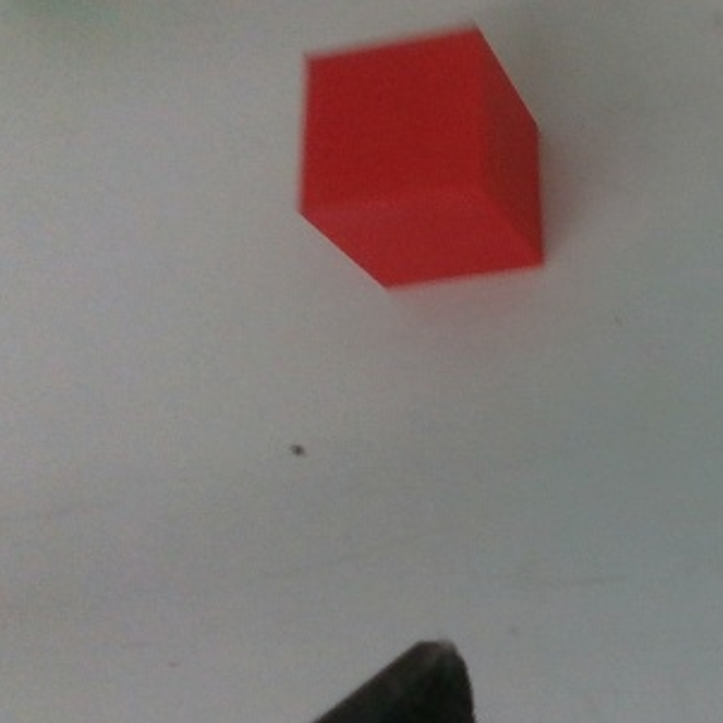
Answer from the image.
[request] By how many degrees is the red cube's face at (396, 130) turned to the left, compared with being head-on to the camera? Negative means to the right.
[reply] 26
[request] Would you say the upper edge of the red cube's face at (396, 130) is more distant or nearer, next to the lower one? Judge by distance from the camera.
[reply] More distant
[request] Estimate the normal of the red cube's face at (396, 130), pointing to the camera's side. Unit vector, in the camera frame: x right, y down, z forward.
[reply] (-0.43, -0.33, -0.84)
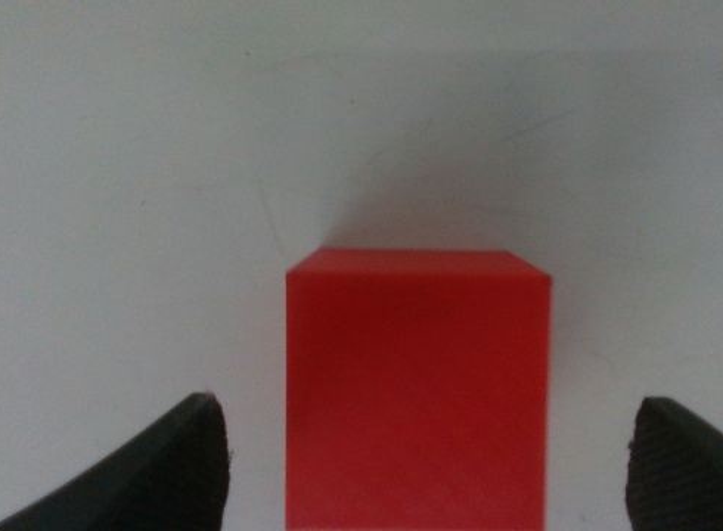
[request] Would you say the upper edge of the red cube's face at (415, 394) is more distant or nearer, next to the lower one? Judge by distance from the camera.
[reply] Nearer
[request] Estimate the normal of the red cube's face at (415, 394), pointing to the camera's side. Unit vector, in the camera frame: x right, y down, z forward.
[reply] (-0.06, 0.07, -1.00)
